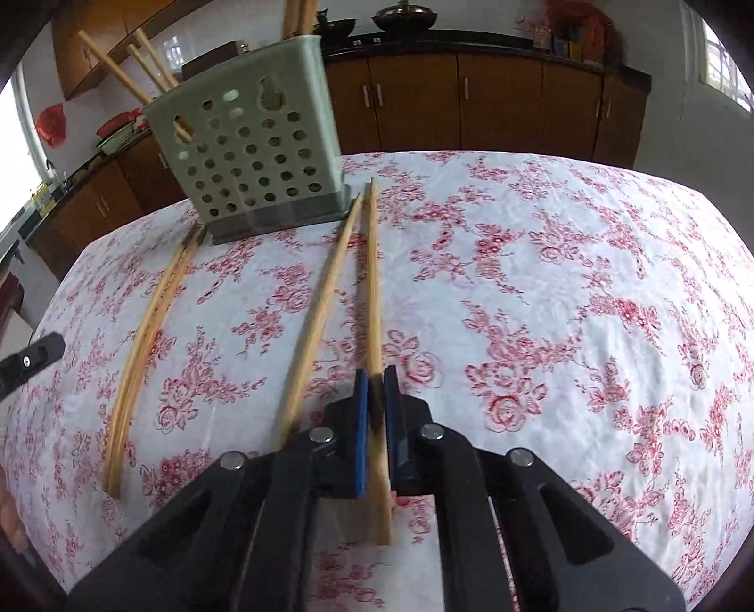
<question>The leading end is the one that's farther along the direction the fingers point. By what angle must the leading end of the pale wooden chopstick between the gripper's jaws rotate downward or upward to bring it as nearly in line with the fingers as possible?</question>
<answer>Turn it down by 36°</answer>
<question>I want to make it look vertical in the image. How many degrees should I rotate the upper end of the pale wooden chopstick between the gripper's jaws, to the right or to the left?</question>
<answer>Turn it right by 1°</answer>
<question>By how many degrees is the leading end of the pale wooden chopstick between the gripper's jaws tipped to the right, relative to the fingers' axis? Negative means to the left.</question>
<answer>-1</answer>
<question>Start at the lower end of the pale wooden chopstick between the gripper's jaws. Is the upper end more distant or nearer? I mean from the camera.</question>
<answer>More distant</answer>
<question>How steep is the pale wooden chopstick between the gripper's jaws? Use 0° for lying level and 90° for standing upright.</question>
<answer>0°</answer>
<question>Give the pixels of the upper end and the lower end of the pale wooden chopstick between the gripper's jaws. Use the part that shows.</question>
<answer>(x=371, y=178) and (x=380, y=545)</answer>
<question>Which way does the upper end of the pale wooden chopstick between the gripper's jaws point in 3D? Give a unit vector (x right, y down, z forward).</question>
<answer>(-0.02, -0.77, 0.63)</answer>
